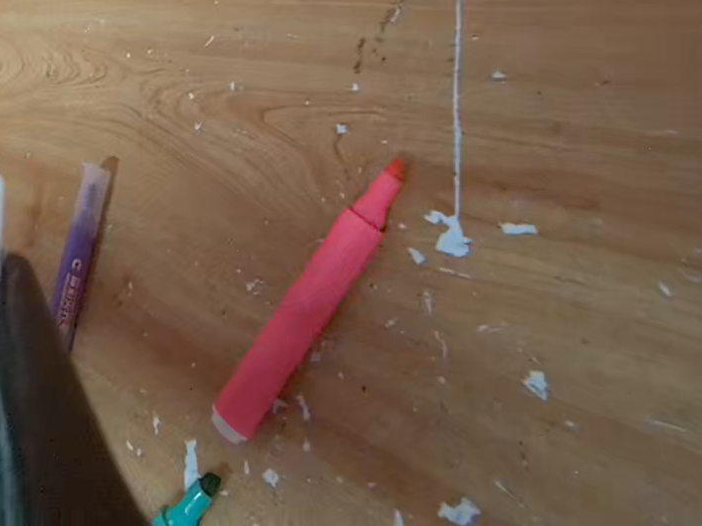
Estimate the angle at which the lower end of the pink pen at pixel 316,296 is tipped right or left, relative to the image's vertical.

left by 34°

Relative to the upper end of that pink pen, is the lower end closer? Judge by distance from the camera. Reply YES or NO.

NO

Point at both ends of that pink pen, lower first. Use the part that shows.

223,435 and 405,162

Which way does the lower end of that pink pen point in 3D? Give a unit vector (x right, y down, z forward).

x=-0.59, y=0.80, z=0.12

